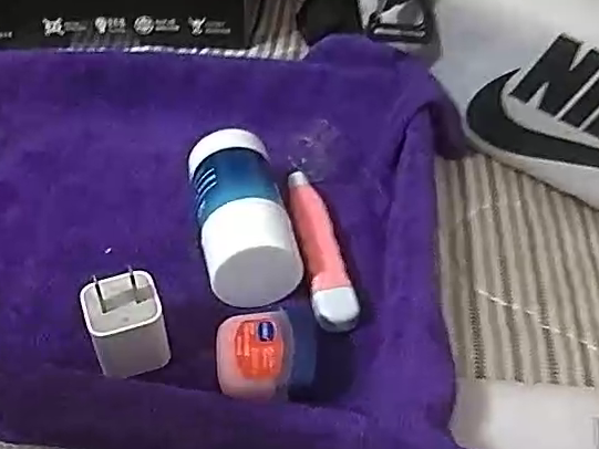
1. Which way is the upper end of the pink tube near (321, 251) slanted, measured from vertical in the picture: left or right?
left
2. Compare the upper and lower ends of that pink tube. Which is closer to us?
the lower end
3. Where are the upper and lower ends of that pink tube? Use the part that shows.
(296, 171) and (345, 331)
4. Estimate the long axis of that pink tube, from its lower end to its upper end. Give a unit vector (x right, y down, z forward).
[-0.19, -0.68, 0.71]
